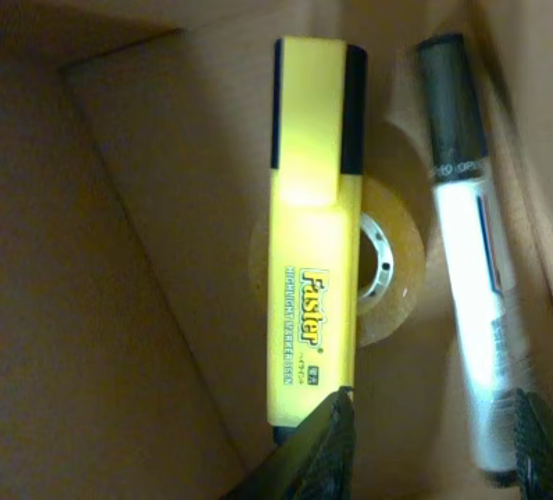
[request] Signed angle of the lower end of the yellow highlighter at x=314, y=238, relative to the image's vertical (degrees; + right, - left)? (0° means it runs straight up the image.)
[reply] -1
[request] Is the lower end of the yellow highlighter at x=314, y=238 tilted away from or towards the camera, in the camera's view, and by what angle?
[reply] away by 10°
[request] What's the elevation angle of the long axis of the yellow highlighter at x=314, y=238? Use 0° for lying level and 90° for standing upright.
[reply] 0°
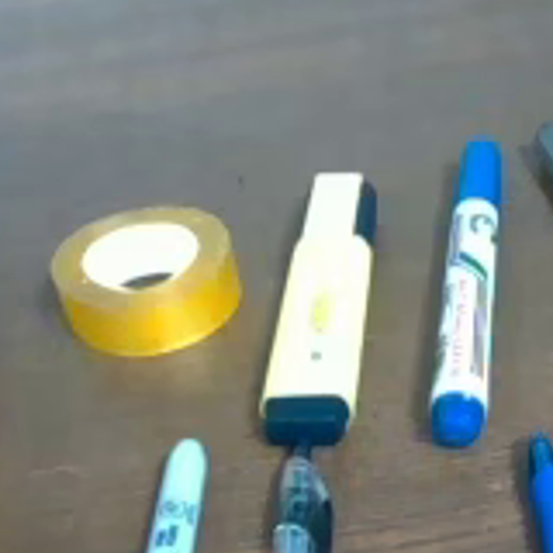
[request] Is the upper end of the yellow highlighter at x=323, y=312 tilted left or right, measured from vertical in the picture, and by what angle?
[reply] right by 10°
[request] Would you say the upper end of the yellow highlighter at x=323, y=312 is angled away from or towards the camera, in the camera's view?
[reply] away
